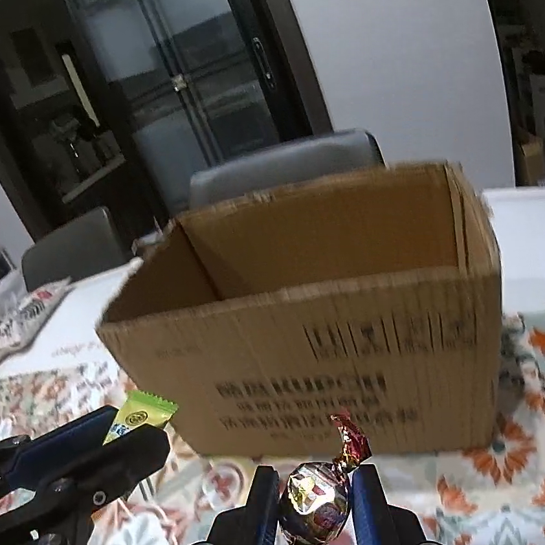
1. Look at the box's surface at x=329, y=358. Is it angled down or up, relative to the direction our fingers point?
down
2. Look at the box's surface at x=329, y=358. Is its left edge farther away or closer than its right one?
farther away
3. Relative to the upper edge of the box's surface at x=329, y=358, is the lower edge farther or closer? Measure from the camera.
farther
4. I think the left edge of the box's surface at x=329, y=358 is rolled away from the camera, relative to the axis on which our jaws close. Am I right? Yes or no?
yes
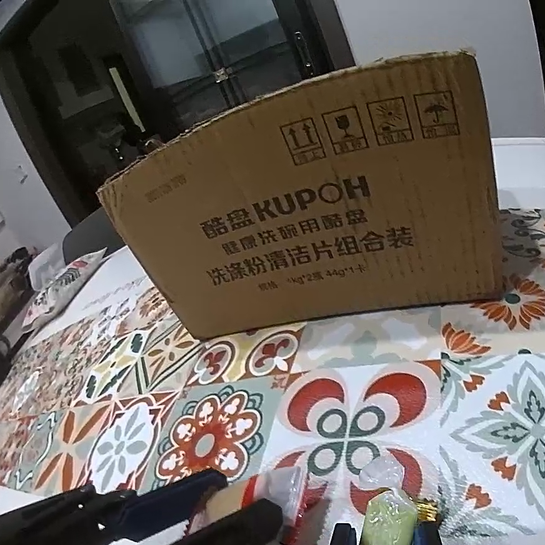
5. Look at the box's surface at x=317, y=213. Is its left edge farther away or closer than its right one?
farther away
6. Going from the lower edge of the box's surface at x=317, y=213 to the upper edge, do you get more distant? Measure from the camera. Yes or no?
no
